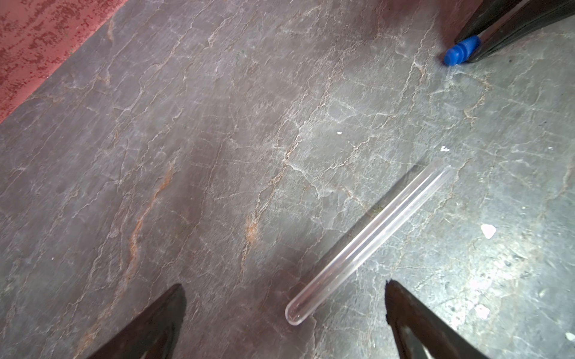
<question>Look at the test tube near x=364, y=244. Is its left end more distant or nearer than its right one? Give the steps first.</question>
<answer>Ends: left x=286, y=319; right x=447, y=163
Axis, right to left (right, down, forward): x=-0.76, y=0.64, z=-0.07
Result: Nearer.</answer>
